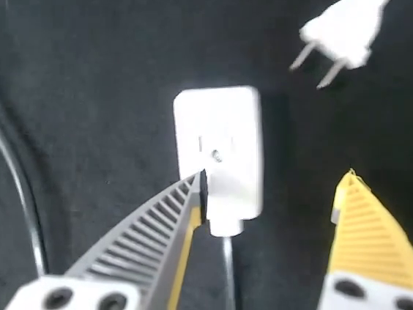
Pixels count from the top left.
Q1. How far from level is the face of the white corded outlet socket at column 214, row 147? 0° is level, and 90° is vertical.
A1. 4 degrees

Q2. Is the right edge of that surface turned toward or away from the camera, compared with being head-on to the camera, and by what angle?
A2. Toward by 12 degrees

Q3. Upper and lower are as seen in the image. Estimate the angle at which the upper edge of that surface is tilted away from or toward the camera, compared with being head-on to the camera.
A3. Toward by 2 degrees

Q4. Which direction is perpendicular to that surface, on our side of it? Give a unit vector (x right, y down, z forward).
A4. (-0.24, 0.05, -0.97)

